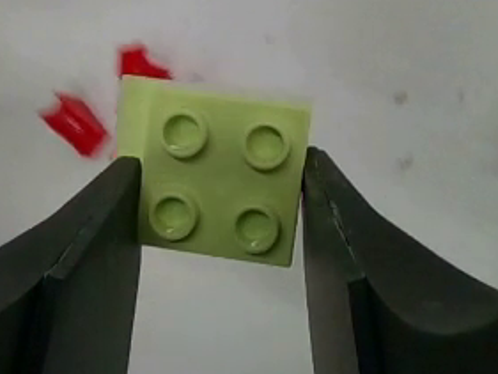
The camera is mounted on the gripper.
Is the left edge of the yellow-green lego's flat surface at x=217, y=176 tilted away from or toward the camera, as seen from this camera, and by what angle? away by 8°
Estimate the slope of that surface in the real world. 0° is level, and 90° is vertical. 31°
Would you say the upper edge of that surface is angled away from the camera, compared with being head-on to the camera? no
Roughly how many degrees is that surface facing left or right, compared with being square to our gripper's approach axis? left by 6°
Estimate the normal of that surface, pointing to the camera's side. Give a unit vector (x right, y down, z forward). (-0.08, 0.24, -0.97)
